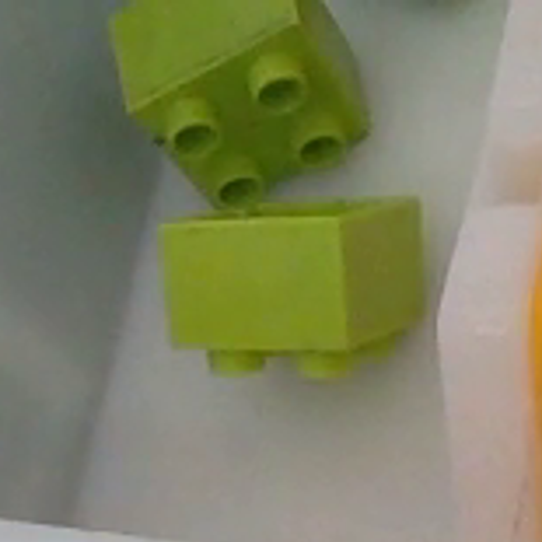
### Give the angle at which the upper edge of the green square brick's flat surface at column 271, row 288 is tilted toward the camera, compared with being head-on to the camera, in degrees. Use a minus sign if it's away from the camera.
15

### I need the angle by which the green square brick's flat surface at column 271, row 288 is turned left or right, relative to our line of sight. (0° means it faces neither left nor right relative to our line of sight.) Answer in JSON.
{"direction": "left", "degrees": 26}

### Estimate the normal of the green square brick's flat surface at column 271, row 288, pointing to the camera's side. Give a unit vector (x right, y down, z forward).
x=-0.43, y=0.22, z=-0.88

